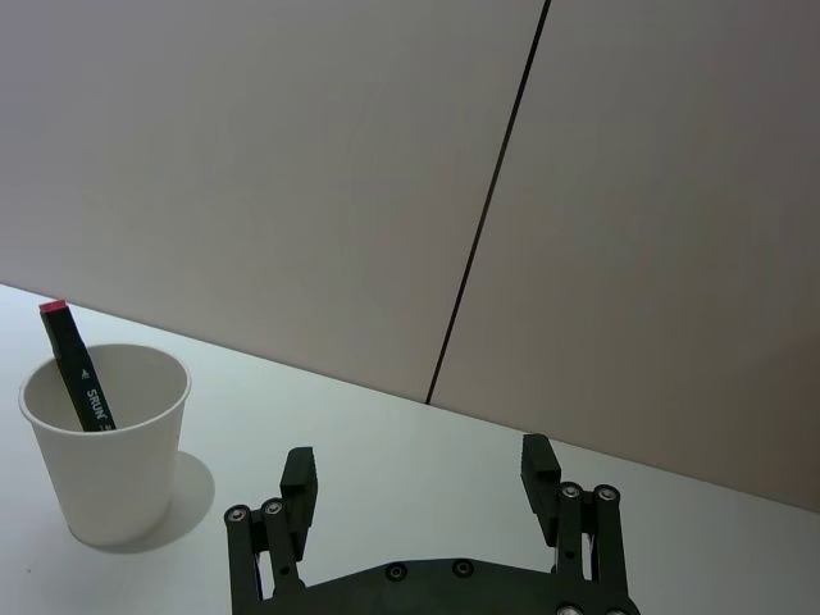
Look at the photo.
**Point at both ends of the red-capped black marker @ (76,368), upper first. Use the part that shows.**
(52,302) and (101,434)

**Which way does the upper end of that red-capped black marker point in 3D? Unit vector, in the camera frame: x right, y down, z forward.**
(-0.23, -0.96, -0.18)

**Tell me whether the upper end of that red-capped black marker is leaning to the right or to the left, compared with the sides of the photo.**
To the left

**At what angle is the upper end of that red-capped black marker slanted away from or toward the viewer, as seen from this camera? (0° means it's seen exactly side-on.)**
Toward the viewer by 7 degrees

